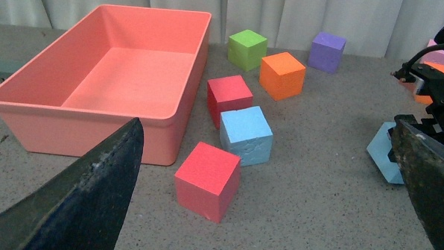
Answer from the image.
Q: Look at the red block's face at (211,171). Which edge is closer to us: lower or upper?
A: lower
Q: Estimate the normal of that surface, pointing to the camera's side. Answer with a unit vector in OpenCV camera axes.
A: x=0.01, y=-0.70, z=-0.71
